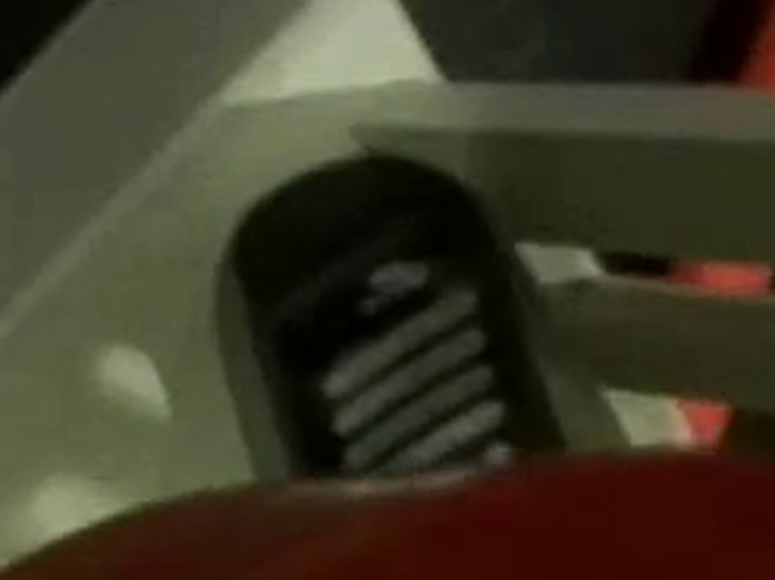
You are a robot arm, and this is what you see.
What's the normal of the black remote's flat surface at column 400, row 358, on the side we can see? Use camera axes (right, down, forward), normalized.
x=0.42, y=0.29, z=-0.86
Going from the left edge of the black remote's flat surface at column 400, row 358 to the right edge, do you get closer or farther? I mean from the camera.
farther
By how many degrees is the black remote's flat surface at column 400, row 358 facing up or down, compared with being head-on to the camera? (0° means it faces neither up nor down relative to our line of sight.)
down by 20°
